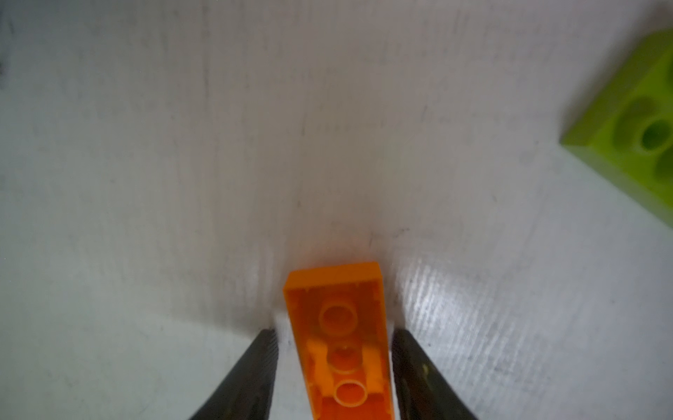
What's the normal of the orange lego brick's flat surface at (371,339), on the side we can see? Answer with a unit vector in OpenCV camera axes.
[0.00, 0.28, -0.96]

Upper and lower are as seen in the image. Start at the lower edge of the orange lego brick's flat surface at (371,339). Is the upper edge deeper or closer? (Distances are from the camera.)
closer

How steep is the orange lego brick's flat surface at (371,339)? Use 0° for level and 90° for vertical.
3 deg

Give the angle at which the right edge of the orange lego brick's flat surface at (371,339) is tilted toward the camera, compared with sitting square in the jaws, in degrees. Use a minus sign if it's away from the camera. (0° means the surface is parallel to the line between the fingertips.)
0

